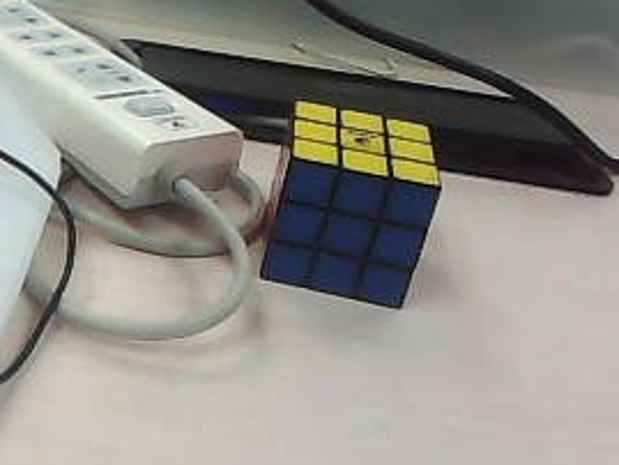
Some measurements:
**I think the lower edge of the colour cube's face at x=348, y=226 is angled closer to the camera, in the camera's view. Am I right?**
no

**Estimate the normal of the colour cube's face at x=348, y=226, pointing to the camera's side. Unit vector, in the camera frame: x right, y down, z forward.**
x=0.00, y=0.50, z=-0.87

